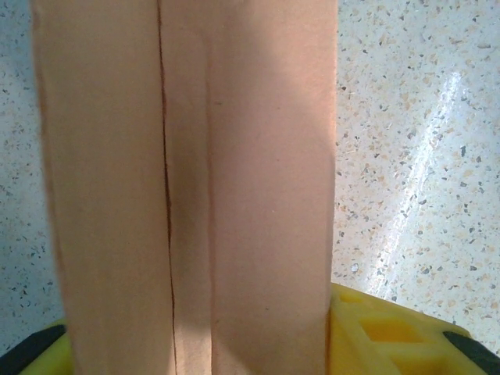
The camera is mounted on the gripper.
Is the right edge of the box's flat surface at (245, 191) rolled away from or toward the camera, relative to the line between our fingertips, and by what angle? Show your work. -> Normal (right, down, forward): [-0.03, 0.11, -0.99]
Line between the fingertips: [1.00, 0.00, -0.02]
Result: 0°
